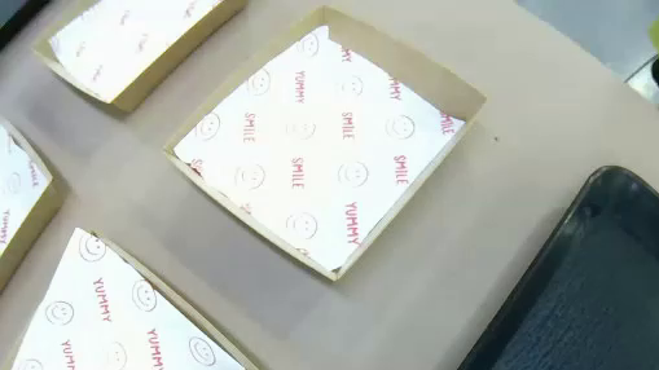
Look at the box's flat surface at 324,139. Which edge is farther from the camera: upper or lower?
upper
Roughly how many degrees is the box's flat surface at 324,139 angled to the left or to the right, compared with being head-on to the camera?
4° left
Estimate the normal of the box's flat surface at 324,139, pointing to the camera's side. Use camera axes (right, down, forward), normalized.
(-0.05, -0.44, -0.90)
